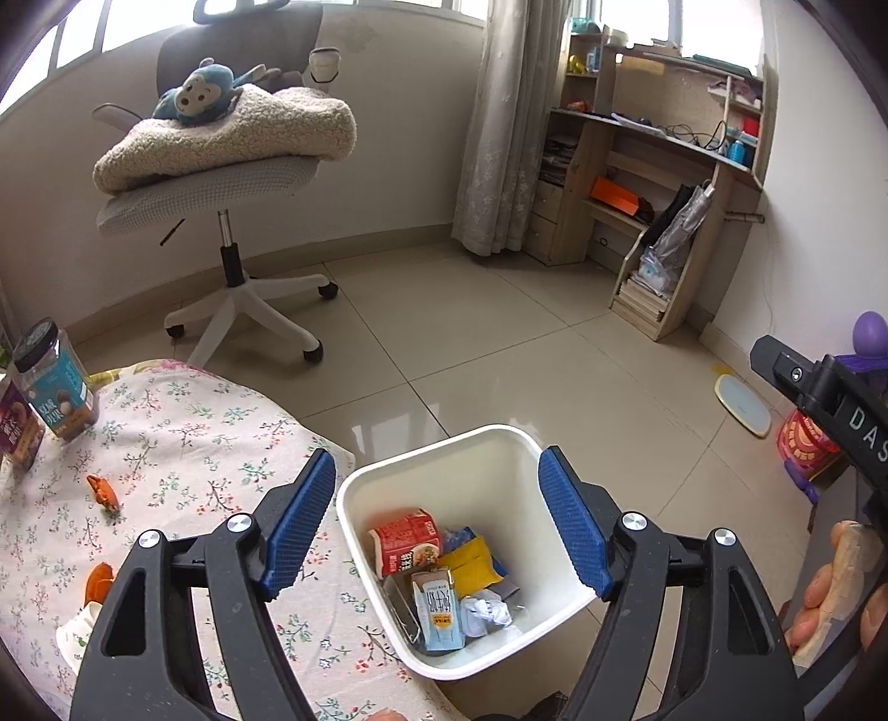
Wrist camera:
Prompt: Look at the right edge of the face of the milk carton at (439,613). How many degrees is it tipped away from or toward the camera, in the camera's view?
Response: 12 deg toward the camera

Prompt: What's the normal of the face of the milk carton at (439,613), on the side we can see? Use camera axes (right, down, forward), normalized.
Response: [-0.18, -0.38, -0.91]

